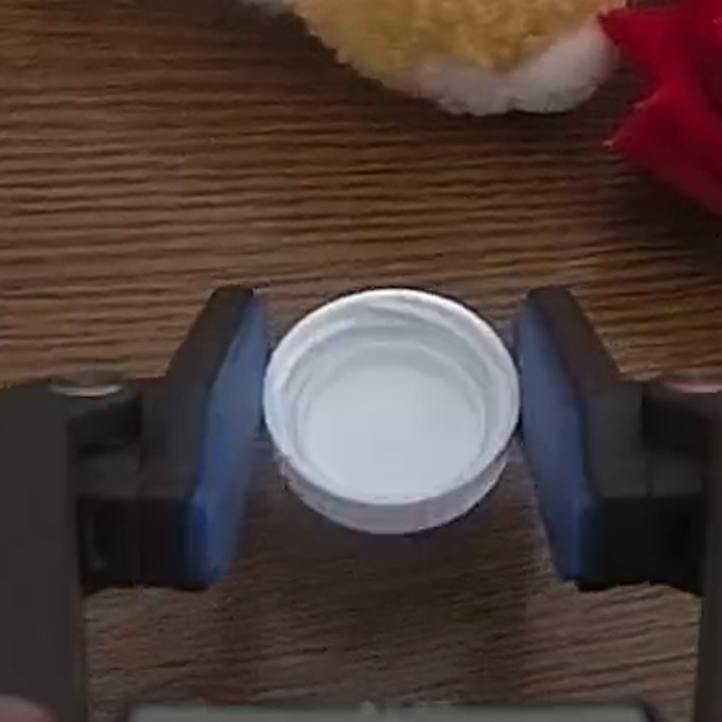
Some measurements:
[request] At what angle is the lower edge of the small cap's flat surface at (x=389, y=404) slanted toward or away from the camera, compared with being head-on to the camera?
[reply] toward by 11°
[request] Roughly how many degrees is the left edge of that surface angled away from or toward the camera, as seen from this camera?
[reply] toward by 2°
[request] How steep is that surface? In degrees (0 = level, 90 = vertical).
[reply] 25°
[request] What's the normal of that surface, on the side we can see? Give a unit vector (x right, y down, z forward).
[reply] [0.01, -0.21, -0.98]
